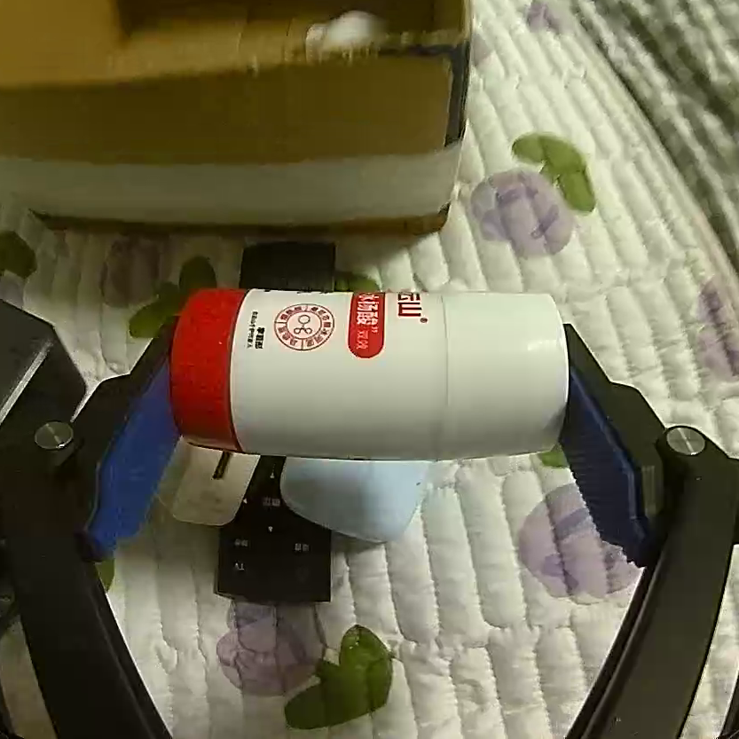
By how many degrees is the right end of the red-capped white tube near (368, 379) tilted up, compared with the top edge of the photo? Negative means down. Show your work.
Ends: right (567, 371); left (170, 369)
Result: 0
